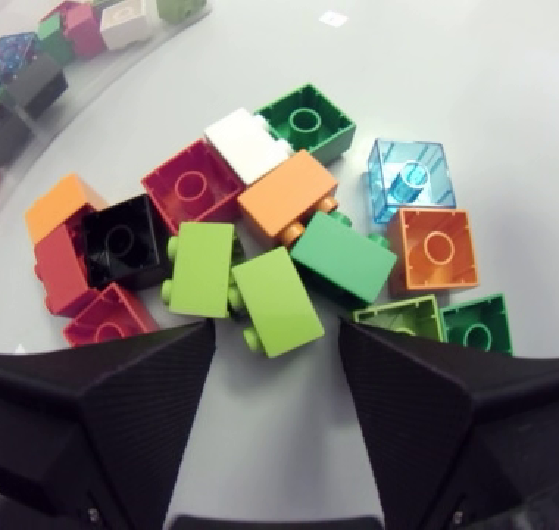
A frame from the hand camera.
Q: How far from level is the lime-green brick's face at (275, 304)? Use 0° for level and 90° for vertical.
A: 1 deg.
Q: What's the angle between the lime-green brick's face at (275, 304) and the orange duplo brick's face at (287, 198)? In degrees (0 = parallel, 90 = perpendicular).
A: 1 deg.
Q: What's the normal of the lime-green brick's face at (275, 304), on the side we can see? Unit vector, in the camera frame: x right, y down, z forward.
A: [-0.01, -0.24, -0.97]
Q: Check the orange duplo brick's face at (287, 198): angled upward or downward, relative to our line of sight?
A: Upward.
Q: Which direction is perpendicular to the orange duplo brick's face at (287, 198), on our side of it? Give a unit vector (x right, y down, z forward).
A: [-0.01, -0.23, -0.97]
